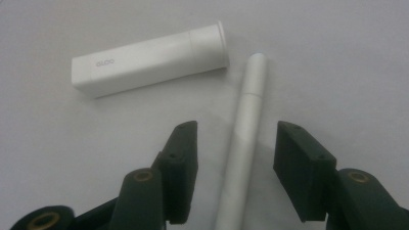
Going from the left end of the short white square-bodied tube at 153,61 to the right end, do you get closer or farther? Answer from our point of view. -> Closer
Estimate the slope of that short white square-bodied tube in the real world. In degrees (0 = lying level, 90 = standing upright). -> 3 deg
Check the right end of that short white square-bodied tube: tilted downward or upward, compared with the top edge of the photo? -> Up
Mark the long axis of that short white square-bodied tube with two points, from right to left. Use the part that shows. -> 226,43 and 72,83
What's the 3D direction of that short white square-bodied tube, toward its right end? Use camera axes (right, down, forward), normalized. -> x=0.97, y=-0.23, z=-0.10
